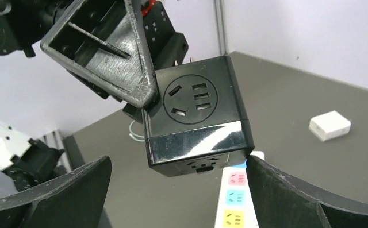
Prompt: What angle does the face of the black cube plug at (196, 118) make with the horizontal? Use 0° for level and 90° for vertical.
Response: 34 deg

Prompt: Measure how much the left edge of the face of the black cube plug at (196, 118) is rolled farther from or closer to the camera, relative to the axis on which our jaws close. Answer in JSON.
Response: {"direction": "farther", "degrees": 8}

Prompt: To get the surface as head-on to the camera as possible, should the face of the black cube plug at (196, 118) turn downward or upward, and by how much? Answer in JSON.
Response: {"turn": "down", "degrees": 19}

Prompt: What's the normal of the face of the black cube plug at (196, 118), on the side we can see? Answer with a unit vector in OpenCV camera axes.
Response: (-0.13, -0.34, -0.93)

